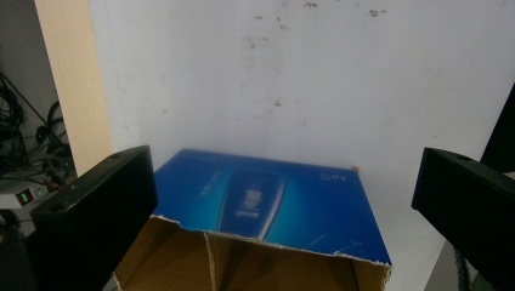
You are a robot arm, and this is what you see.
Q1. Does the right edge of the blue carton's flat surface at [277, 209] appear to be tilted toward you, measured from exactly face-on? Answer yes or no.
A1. no

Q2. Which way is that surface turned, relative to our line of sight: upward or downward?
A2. upward

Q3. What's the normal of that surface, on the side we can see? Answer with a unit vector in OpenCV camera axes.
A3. [0.09, -0.92, -0.38]

